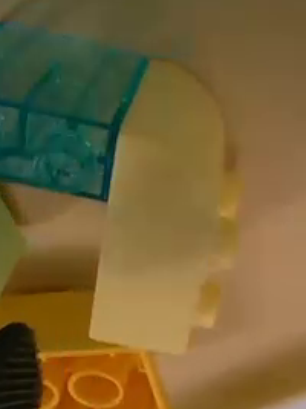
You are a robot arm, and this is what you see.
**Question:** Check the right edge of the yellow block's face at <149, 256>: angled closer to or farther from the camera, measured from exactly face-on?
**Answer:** closer

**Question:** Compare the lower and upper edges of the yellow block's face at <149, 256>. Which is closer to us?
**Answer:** upper

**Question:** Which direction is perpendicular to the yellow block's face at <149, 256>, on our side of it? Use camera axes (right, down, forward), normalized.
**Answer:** x=-0.15, y=0.57, z=-0.81

